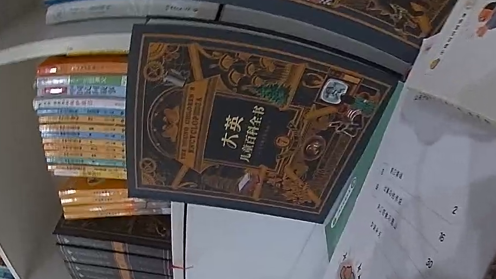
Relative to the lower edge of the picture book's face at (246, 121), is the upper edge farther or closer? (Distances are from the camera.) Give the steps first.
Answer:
Normal (right, down, forward): [-0.11, 0.54, -0.84]
Result: closer
